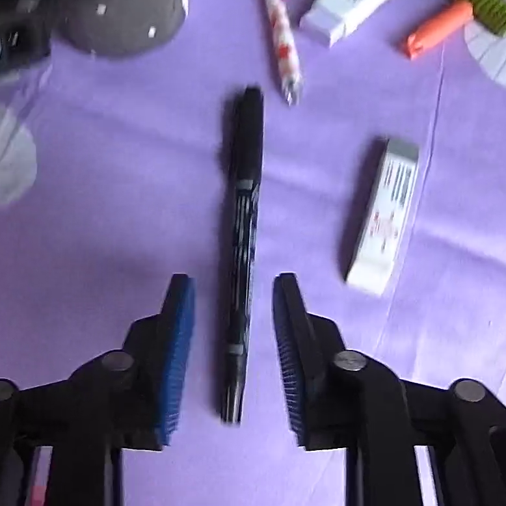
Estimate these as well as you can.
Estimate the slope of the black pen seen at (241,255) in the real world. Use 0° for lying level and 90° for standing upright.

1°

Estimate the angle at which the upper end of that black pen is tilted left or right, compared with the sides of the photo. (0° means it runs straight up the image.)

right by 3°

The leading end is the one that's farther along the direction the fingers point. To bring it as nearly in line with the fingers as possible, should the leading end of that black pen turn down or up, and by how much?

turn it down by 52°

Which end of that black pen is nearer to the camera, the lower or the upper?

the lower end

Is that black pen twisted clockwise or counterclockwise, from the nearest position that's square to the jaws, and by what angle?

clockwise by 4°

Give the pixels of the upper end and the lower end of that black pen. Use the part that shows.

(249,86) and (232,423)

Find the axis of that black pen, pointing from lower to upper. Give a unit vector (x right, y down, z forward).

(0.04, -0.97, 0.22)

